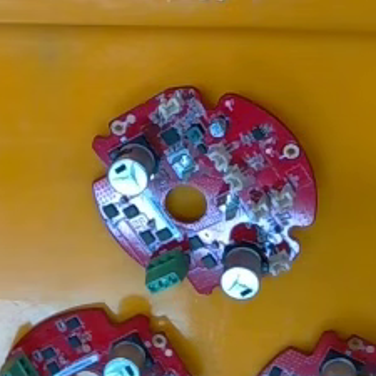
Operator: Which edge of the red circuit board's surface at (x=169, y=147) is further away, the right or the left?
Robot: left
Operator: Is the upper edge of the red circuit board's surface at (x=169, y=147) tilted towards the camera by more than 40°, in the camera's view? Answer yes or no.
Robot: no
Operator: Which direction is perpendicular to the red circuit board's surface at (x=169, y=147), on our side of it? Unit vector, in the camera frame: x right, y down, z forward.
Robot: [-0.17, 0.48, -0.86]
